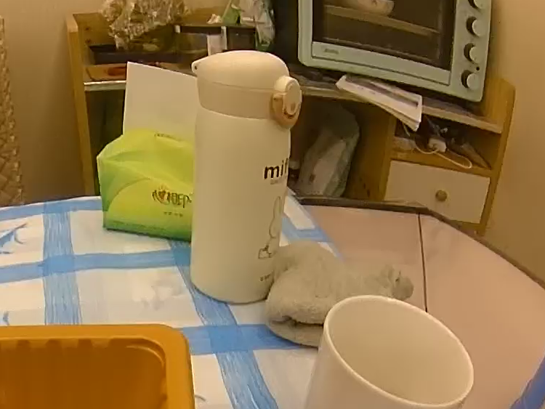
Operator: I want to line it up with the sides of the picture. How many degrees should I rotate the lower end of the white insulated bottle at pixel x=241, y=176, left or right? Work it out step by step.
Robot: Ends: lower x=229, y=304; upper x=246, y=49
Result: Turn it right by 4°.
